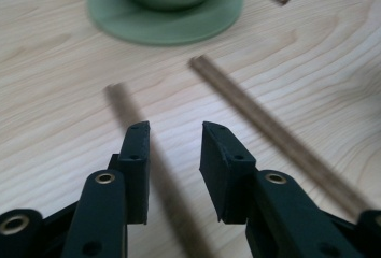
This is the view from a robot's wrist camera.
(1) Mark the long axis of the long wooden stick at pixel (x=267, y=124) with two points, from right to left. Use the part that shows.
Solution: (x=363, y=213) and (x=194, y=56)
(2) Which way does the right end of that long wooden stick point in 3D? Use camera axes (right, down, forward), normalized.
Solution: [0.60, 0.71, -0.38]
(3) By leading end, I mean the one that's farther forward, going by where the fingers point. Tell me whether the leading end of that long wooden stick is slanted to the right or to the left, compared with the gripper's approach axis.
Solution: To the left.
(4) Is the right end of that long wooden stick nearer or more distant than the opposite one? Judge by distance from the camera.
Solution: Nearer.
